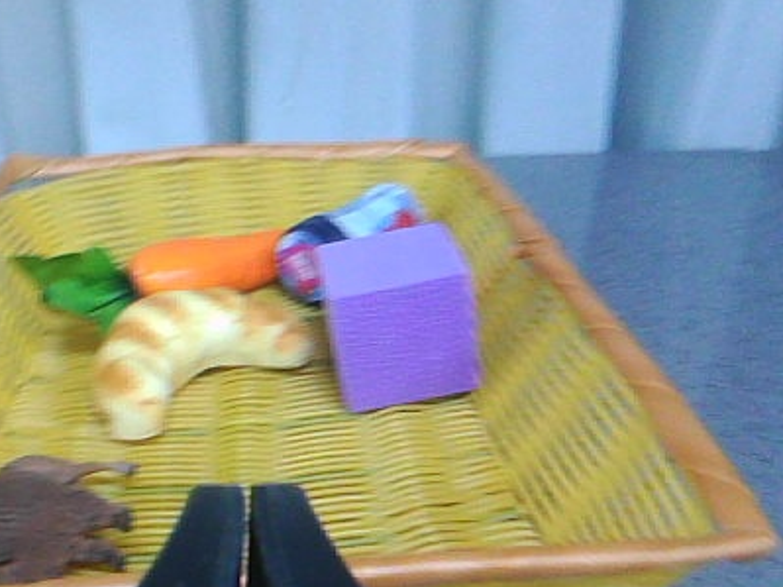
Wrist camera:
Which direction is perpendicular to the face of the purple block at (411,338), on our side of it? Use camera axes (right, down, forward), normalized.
(0.19, 0.44, -0.88)

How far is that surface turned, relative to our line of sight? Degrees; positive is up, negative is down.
-29

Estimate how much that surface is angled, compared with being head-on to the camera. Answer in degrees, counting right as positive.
14

